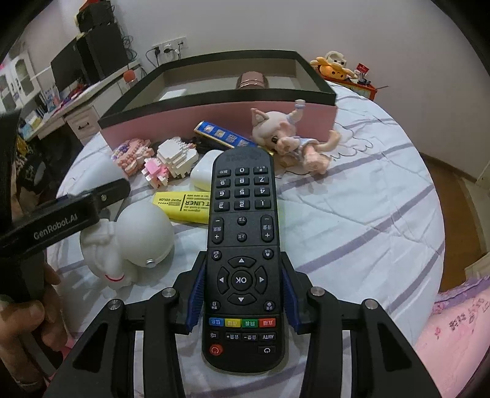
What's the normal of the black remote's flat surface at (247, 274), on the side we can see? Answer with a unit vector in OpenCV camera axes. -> [-0.07, -0.50, -0.86]
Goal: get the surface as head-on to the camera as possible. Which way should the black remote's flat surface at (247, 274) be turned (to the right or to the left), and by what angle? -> turn it right by 3 degrees
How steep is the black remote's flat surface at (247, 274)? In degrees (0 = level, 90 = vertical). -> 5 degrees
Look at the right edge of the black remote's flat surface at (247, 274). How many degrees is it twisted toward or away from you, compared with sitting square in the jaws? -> toward by 5 degrees
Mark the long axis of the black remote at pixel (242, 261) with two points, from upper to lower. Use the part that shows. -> (241, 147) and (242, 372)
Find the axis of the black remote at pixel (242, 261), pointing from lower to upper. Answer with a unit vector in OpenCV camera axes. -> [-0.01, -0.86, 0.50]
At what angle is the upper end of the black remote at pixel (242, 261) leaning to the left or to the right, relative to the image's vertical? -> 0 degrees
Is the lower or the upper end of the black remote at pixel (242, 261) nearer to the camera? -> lower
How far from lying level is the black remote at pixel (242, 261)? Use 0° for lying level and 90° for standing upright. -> 5 degrees
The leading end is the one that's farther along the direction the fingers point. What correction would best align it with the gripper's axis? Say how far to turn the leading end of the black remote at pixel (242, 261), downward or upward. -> turn it down by 48 degrees
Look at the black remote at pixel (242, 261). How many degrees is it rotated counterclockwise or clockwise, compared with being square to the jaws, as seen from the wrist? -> 0 degrees
